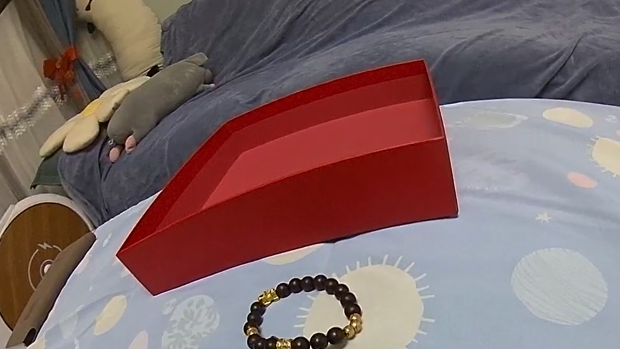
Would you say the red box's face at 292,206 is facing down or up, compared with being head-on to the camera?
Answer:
down
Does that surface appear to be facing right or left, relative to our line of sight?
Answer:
left
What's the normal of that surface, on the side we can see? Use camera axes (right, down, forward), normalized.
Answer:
[-0.17, 0.49, -0.86]
